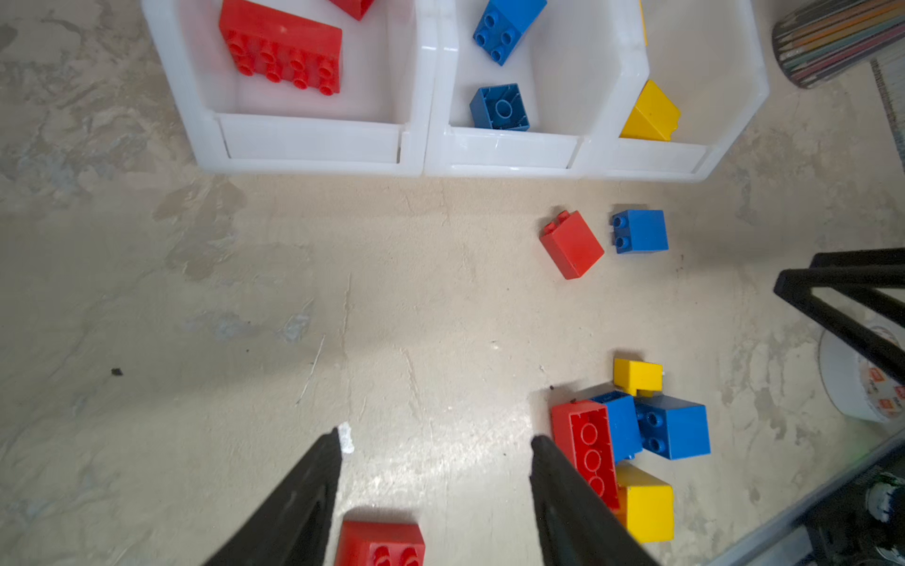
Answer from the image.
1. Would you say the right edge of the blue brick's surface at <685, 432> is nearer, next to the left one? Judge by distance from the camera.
No
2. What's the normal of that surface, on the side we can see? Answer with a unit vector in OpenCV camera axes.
x=0.29, y=-0.09, z=-0.95
